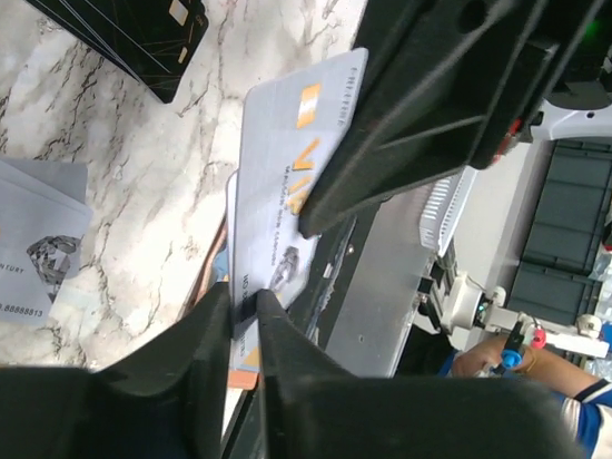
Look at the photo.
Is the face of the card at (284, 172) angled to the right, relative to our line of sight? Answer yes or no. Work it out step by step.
Normal (right, down, forward): [0.78, 0.45, -0.43]
Result: Yes.
